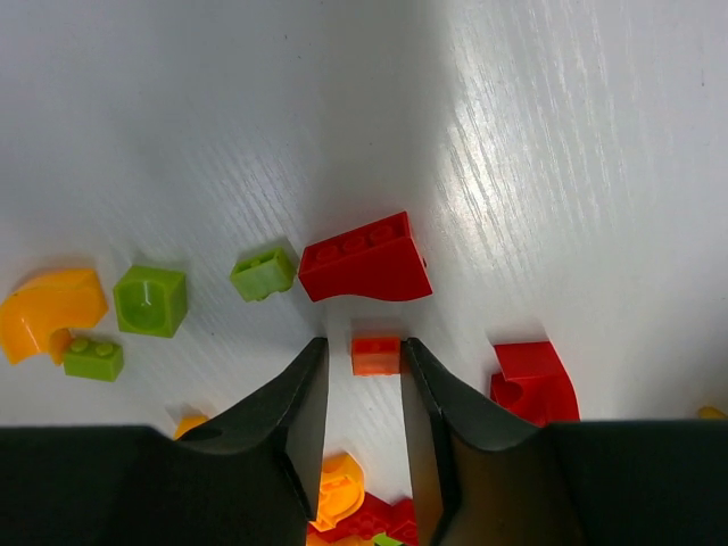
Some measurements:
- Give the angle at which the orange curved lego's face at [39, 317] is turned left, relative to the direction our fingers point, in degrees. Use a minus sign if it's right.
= -4
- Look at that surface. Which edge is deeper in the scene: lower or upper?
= lower
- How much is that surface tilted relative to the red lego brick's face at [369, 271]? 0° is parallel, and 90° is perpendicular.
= 5°
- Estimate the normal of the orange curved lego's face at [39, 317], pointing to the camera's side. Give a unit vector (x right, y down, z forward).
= (0.06, 0.54, -0.84)
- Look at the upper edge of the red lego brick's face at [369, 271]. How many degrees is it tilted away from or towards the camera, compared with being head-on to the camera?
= 30° towards
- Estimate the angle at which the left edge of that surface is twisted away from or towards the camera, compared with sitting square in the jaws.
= 1° away
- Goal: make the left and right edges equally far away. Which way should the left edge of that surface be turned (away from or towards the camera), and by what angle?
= 0°
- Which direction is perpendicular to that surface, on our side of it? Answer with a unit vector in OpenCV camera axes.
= (-0.01, 0.50, -0.86)
